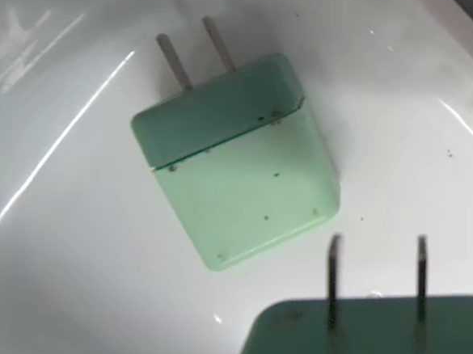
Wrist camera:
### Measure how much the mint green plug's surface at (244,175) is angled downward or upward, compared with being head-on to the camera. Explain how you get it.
Normal (right, down, forward): x=-0.19, y=0.27, z=-0.95
Result: Down by 16°

